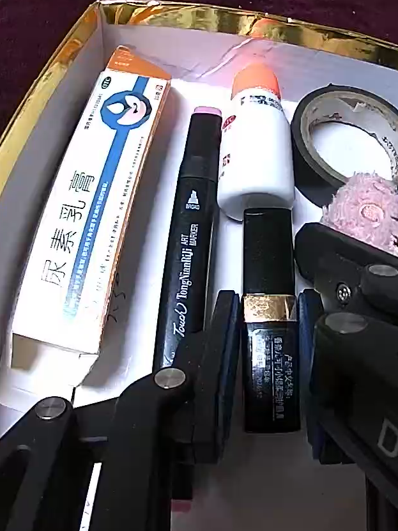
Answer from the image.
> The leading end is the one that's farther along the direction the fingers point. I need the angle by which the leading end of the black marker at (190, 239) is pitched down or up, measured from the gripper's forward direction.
Up by 46 deg.
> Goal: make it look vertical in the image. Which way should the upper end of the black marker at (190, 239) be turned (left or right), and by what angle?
Turn it left by 7 deg.
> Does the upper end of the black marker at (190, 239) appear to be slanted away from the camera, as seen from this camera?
Yes.
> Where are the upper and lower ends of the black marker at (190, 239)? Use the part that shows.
(209, 107) and (175, 372)
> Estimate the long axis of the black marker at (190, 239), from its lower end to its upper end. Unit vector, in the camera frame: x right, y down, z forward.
[0.11, -0.94, 0.33]
